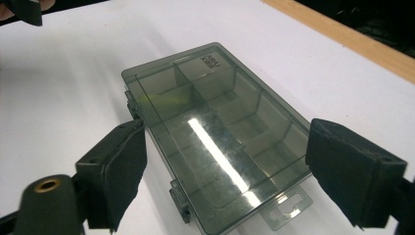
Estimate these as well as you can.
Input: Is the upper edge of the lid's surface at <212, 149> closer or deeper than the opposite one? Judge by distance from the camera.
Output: Deeper
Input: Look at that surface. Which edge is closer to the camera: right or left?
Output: The left edge
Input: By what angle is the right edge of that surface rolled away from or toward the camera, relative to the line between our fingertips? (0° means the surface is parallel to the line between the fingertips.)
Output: 6° away from the camera
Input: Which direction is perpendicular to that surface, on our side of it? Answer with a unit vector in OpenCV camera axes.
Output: (0.11, -0.68, -0.72)
